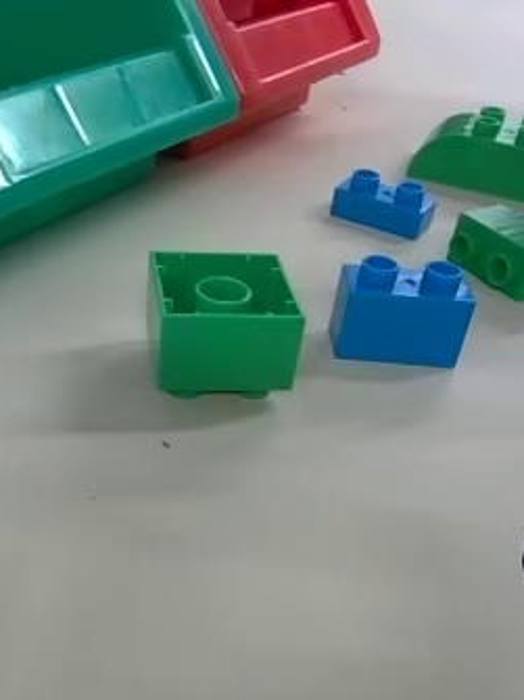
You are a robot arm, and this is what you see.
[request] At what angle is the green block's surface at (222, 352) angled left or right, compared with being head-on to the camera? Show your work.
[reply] Normal (right, down, forward): x=0.14, y=0.56, z=-0.82
Result: right by 7 degrees
